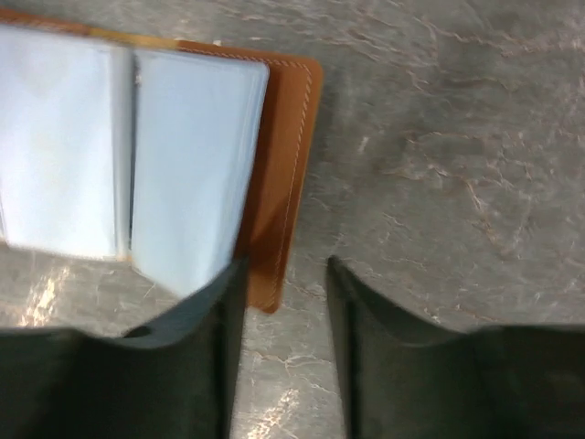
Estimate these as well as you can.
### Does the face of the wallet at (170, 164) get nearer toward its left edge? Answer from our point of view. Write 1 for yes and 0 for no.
0

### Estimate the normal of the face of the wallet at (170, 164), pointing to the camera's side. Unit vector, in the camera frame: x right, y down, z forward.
x=-0.29, y=0.24, z=-0.93

